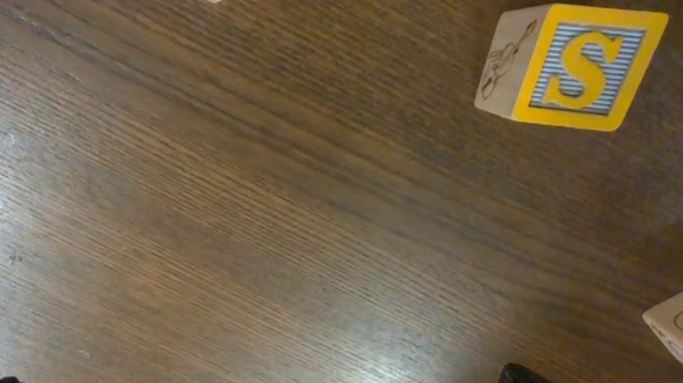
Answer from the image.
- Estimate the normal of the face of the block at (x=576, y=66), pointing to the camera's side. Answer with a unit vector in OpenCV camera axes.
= [0.08, 0.32, -0.94]
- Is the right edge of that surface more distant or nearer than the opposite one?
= More distant.
